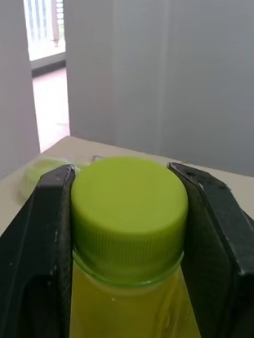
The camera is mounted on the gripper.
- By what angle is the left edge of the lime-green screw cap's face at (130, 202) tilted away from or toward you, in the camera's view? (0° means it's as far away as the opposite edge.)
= toward by 6°
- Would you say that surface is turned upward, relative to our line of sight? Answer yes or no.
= yes
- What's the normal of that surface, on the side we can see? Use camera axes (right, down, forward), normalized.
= [0.06, -0.78, -0.62]
